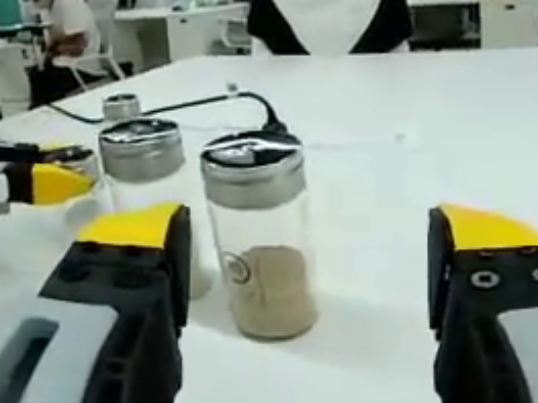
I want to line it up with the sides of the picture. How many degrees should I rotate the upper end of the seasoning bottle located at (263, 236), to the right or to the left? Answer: Turn it right by 6 deg.
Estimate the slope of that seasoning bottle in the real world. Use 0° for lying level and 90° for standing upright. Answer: 87 deg.
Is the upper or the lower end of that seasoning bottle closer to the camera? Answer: Upper.
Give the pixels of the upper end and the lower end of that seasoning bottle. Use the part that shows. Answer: (253, 130) and (276, 339)
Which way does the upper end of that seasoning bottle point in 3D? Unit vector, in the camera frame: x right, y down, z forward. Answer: (-0.07, -0.89, -0.45)
